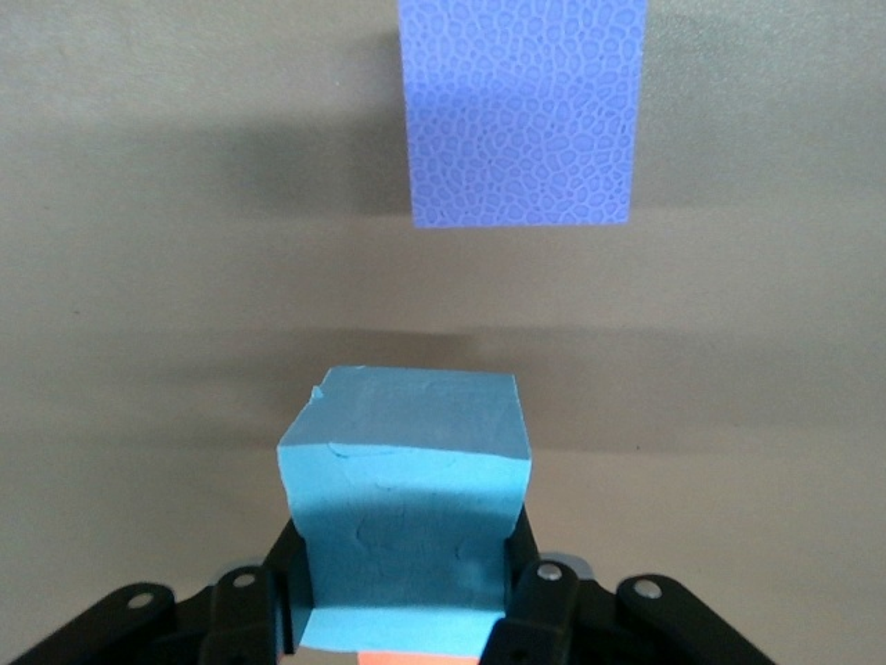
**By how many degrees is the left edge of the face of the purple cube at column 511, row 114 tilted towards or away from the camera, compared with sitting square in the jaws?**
Away by 6 degrees.

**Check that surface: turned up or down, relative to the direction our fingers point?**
Down.

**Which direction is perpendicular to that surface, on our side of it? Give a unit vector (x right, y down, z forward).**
[-0.10, 0.41, -0.91]

